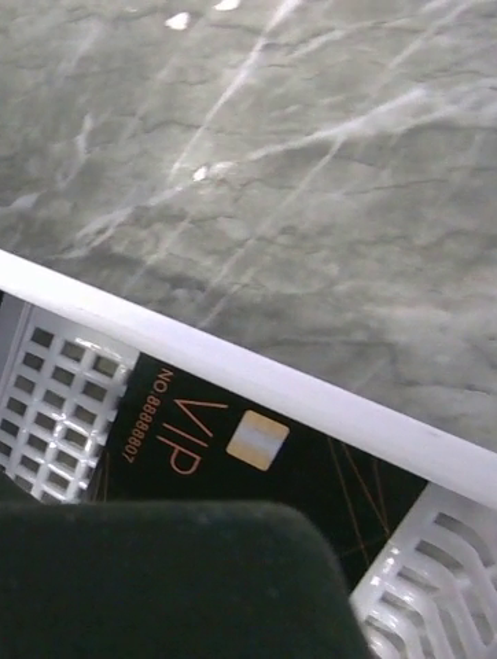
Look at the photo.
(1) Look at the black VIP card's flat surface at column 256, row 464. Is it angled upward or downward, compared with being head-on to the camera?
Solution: downward
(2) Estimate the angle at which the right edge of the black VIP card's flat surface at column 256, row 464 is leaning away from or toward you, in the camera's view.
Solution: 9 degrees toward me
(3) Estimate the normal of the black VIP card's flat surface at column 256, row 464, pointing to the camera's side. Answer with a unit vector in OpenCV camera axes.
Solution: (-0.13, 0.20, -0.97)
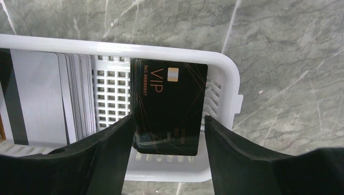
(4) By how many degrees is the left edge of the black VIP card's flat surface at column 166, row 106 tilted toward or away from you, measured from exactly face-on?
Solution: 3 degrees away from me
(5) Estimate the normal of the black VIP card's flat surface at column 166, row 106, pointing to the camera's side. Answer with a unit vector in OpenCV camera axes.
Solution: (-0.01, 0.29, -0.96)
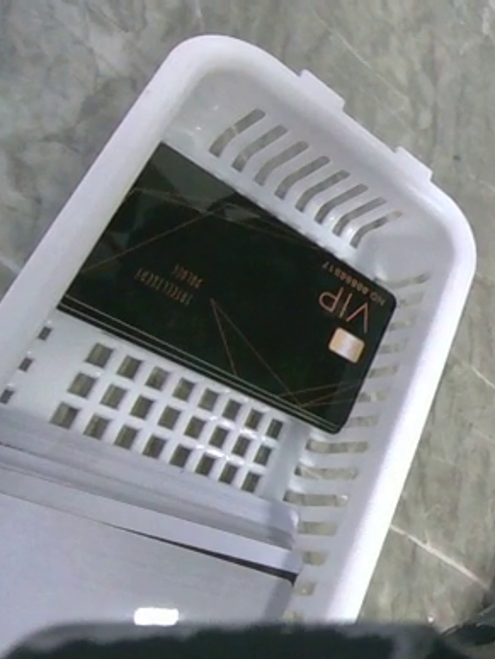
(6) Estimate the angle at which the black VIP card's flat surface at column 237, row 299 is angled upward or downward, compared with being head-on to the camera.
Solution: 12 degrees upward
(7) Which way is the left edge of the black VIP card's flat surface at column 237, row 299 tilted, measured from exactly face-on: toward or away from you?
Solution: toward me
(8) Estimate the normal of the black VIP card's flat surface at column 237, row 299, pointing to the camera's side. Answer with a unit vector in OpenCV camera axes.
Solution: (0.41, -0.17, -0.90)
